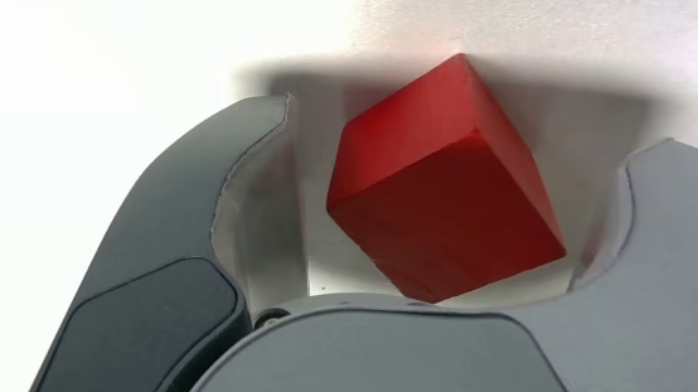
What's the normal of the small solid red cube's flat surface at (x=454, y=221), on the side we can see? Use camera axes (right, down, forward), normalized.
[-0.12, 0.61, -0.78]
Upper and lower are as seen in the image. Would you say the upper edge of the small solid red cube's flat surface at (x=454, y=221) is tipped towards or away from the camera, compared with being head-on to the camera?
Towards the camera
